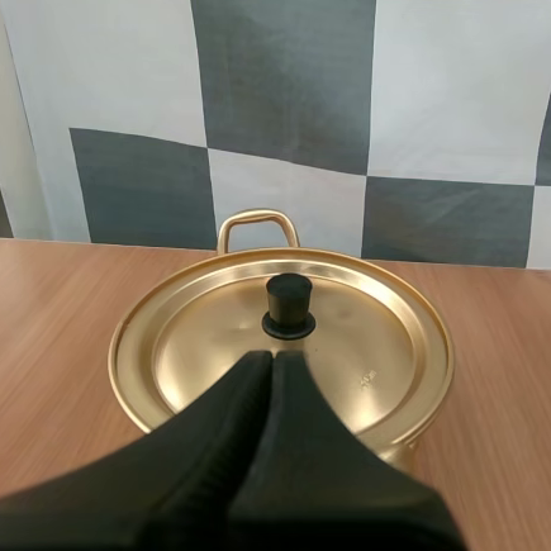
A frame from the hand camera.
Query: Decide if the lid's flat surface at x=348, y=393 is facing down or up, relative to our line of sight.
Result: Up
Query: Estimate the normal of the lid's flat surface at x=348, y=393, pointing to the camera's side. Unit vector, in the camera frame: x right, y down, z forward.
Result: (0.00, -0.87, -0.49)
